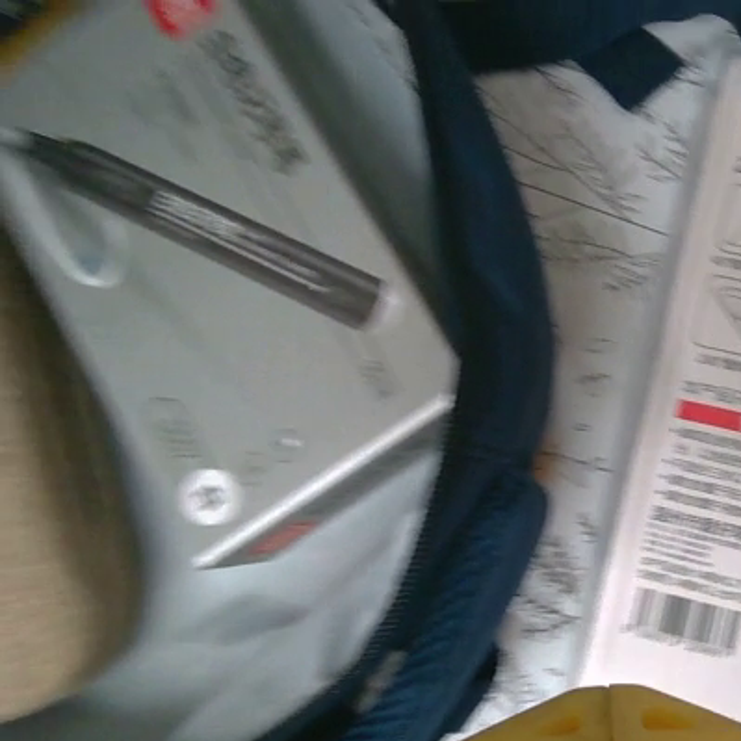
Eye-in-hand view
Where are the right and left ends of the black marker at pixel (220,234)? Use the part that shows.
(386,316) and (1,127)
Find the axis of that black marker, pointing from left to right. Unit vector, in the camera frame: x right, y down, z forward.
(0.81, 0.41, -0.42)
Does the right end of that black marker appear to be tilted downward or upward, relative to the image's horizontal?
down
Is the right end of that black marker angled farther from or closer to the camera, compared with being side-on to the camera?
closer
